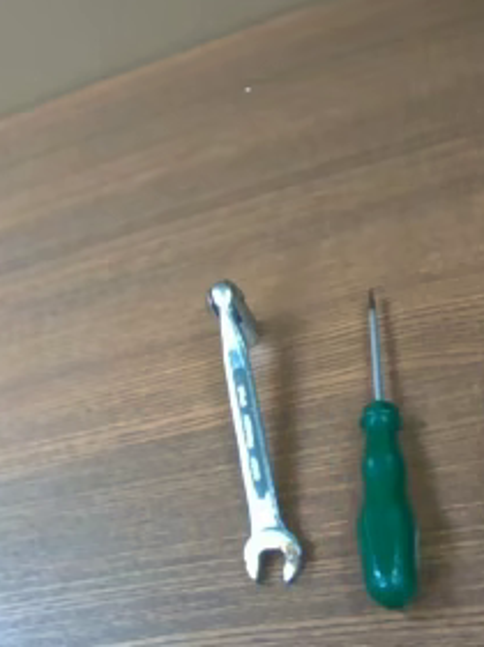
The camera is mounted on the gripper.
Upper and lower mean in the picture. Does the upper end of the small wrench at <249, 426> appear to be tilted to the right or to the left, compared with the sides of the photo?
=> left
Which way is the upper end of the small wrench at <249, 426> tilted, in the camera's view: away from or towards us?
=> away
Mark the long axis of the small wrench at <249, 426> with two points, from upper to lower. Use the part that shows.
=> <225, 281> and <275, 586>
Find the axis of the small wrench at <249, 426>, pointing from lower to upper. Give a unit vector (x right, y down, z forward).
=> x=-0.14, y=-0.80, z=0.58
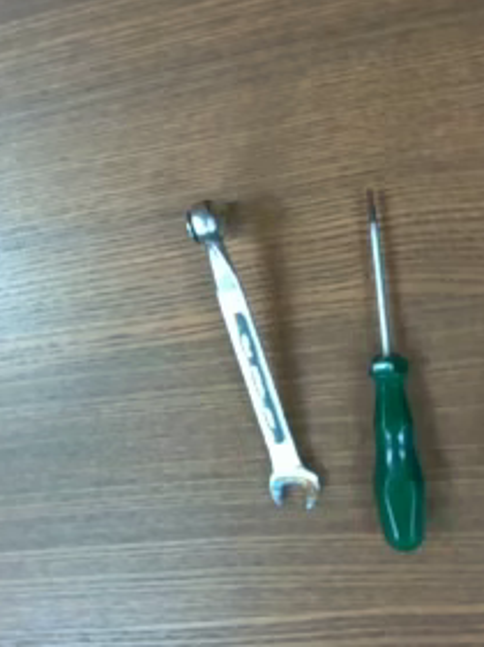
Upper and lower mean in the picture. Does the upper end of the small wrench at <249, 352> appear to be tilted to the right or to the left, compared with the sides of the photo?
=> left
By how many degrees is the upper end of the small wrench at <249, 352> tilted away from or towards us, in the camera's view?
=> towards by 19°
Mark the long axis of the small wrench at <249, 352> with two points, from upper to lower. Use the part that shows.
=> <200, 202> and <301, 511>
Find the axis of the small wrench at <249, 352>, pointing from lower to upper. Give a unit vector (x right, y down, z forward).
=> x=-0.30, y=-0.92, z=-0.27
